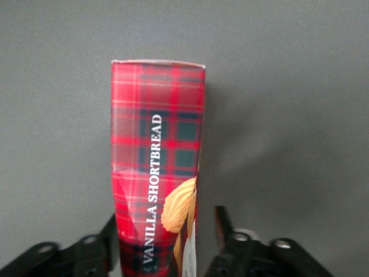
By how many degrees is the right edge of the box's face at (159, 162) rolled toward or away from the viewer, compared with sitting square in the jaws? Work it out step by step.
Normal (right, down, forward): [-0.01, 0.17, -0.99]
Line between the fingertips: [1.00, -0.01, 0.00]
Result: 0 degrees
